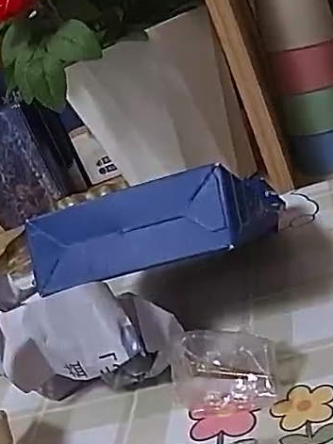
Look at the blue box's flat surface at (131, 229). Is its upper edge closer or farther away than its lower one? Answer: Farther away.
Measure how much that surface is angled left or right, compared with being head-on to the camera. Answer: Left by 22 degrees.
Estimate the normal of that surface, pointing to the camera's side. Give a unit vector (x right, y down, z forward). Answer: (-0.32, -0.18, -0.93)
